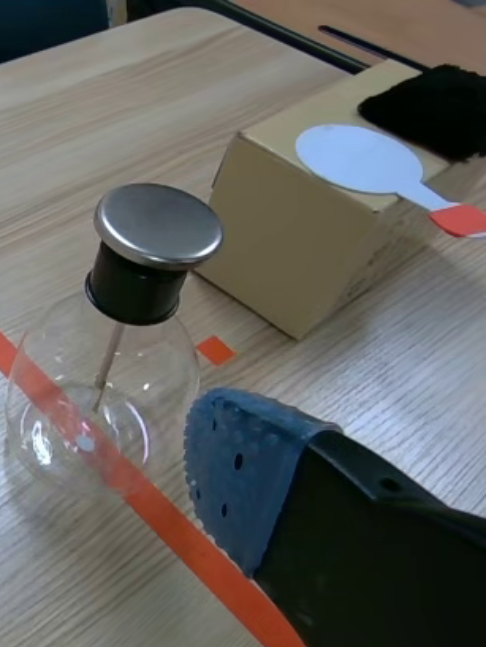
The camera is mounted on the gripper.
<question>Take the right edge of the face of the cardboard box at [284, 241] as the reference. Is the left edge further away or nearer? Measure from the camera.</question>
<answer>further away</answer>
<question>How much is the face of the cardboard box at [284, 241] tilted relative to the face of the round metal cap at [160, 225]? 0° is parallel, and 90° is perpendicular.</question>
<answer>90 degrees</answer>
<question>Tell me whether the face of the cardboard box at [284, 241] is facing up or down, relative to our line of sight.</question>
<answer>down</answer>
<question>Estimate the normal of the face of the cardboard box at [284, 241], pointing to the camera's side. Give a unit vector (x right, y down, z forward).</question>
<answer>x=-0.55, y=0.41, z=-0.73</answer>
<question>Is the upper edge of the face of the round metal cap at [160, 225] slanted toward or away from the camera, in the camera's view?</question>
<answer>away</answer>
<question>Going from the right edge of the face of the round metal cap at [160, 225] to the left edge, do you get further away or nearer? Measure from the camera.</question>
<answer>nearer</answer>
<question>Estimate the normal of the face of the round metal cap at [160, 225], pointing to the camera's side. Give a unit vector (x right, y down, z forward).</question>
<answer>x=0.37, y=-0.66, z=-0.66</answer>
